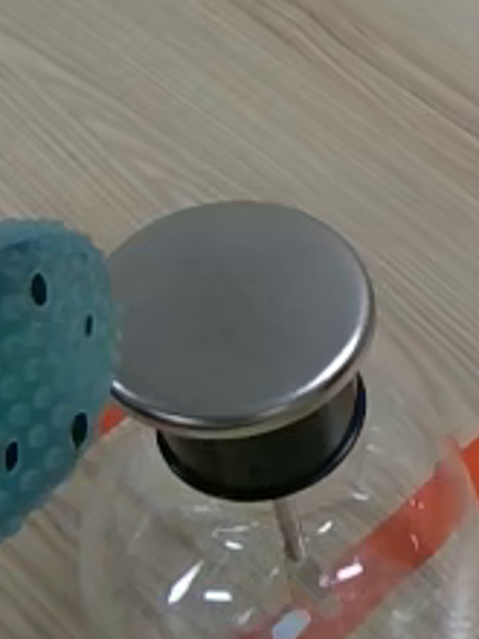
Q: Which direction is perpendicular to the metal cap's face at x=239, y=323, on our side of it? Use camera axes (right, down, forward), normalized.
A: [-0.14, -0.57, -0.81]
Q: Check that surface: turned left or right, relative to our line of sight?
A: left
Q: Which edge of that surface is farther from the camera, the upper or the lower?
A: upper
